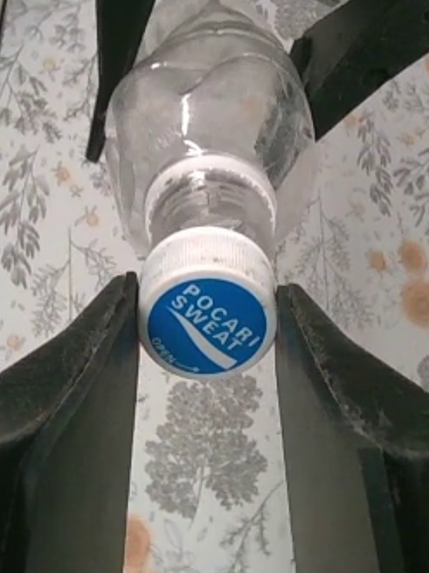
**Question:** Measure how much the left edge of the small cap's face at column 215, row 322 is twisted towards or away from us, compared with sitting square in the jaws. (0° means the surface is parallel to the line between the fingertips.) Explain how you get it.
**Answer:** Normal (right, down, forward): (0.06, 0.50, -0.86)
Line between the fingertips: (1.00, 0.01, -0.01)
Result: 4° towards

